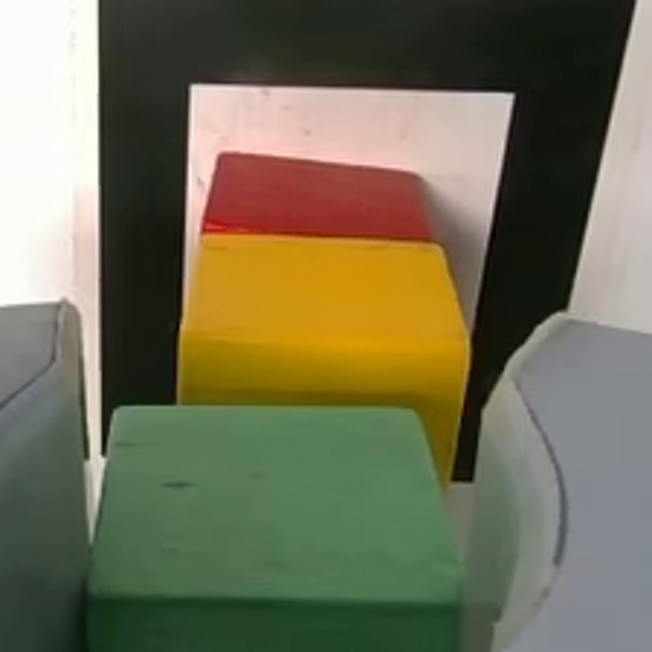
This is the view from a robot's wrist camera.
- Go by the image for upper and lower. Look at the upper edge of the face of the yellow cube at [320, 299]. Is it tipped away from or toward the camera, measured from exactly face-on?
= away from the camera
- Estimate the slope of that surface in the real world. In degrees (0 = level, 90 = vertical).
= 89°
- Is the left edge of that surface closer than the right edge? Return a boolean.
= true
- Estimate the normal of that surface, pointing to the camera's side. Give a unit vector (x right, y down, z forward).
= x=0.08, y=-0.89, z=-0.46
